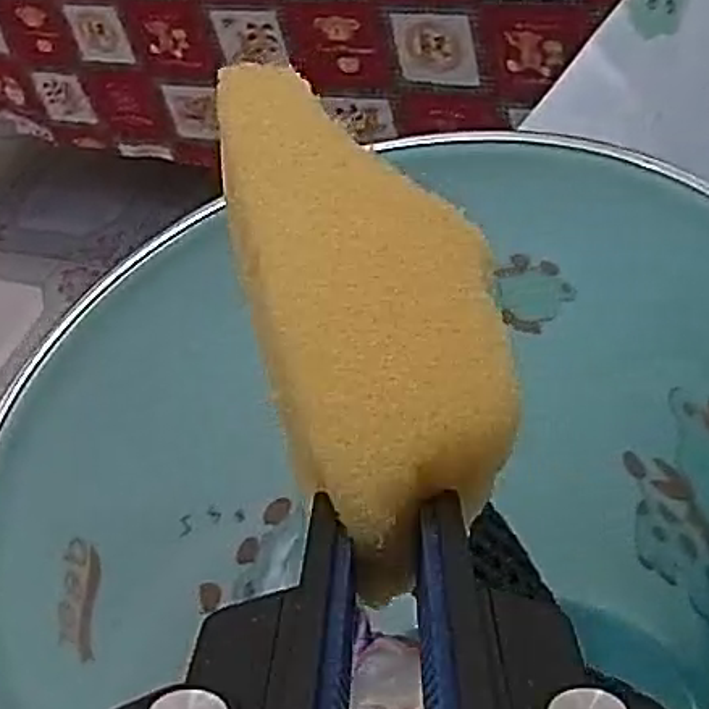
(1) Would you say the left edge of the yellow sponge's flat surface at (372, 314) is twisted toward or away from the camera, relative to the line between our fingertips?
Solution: Toward
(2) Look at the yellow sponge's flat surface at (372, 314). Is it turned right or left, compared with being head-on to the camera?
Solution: Right
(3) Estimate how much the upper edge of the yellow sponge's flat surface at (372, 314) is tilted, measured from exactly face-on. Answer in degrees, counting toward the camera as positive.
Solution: -42
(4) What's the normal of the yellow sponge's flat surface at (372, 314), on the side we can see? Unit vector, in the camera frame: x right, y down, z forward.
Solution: (0.15, -0.63, -0.76)
